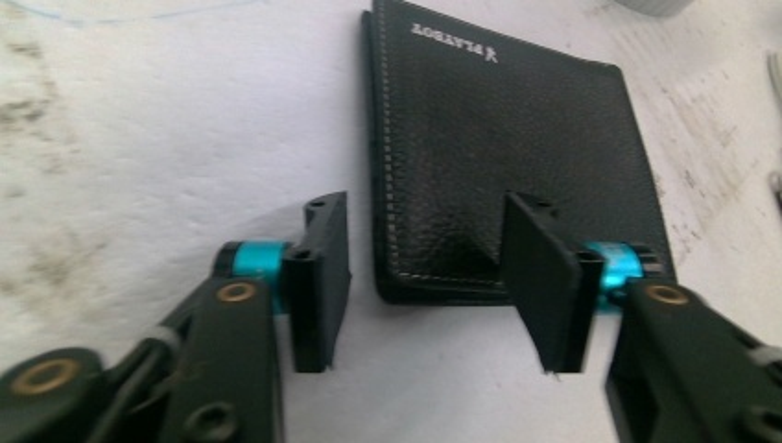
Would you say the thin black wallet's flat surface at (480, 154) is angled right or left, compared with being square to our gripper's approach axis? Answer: Right.
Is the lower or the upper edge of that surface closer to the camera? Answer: Lower.
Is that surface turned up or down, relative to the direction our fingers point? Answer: Up.
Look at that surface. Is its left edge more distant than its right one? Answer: No.
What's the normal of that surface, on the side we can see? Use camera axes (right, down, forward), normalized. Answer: [0.38, -0.30, -0.88]
